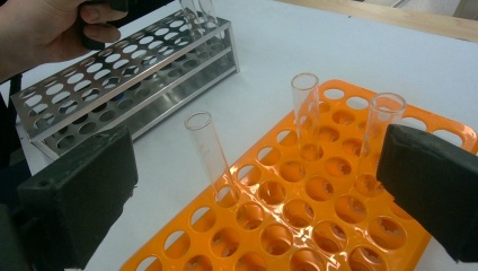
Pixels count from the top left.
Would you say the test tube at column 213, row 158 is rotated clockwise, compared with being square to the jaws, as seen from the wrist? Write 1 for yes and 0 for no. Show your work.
Ends: lower column 231, row 205; upper column 195, row 112
Axis, upper to lower (right, down, forward): x=0.19, y=0.73, z=0.66
Fingers: x=-0.01, y=-0.30, z=0.96
Result: 0
